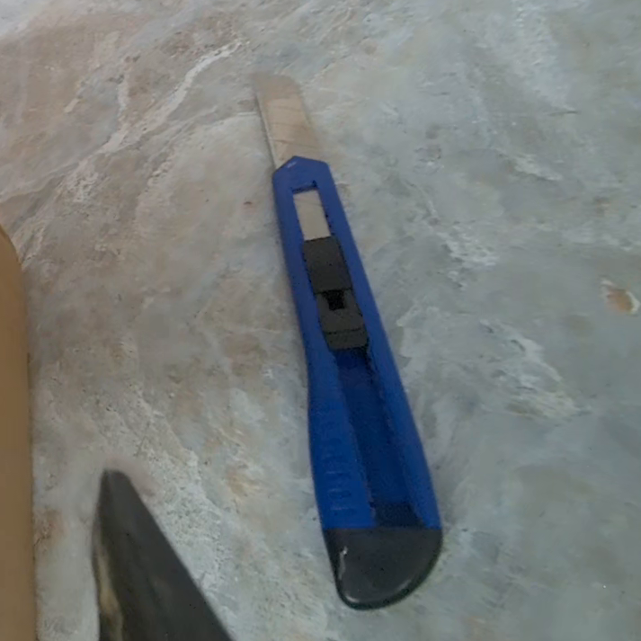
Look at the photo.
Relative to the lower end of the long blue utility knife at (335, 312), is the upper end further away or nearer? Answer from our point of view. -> Further away
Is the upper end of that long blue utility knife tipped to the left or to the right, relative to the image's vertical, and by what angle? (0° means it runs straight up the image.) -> 13° left
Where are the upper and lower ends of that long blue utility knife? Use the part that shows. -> (277, 72) and (405, 613)
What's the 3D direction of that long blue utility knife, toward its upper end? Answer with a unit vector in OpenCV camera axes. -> x=-0.15, y=-0.91, z=0.38
